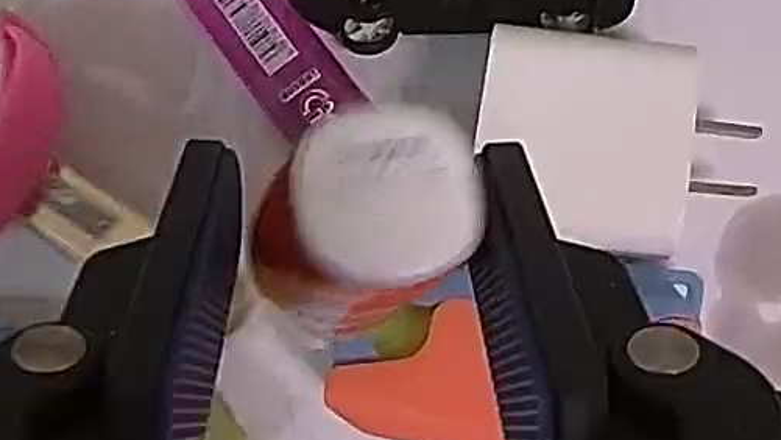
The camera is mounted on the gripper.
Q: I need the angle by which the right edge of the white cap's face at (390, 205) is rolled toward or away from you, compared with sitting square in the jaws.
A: 4 degrees toward
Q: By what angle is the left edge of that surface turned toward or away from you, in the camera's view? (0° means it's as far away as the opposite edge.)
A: 2 degrees away
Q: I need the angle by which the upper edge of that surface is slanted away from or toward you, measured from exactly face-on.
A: 18 degrees away
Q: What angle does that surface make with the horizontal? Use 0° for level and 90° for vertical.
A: 13 degrees
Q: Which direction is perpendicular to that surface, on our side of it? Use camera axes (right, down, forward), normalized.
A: x=-0.02, y=-0.30, z=-0.95
